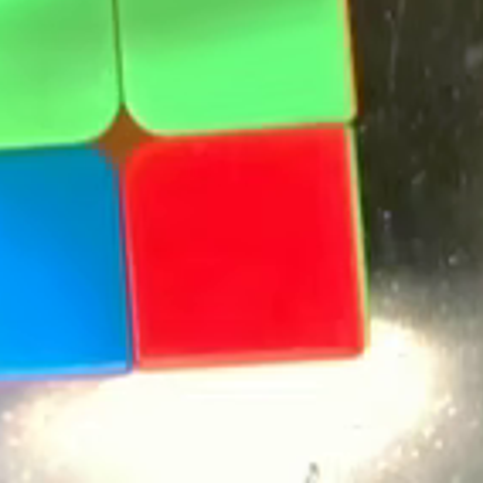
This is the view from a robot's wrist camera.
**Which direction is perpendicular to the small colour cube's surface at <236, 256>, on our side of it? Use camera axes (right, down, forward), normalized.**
[0.06, 0.28, -0.96]

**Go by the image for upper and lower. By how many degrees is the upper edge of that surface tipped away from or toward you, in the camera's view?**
17° toward

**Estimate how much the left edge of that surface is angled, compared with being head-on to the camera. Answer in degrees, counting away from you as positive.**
-3

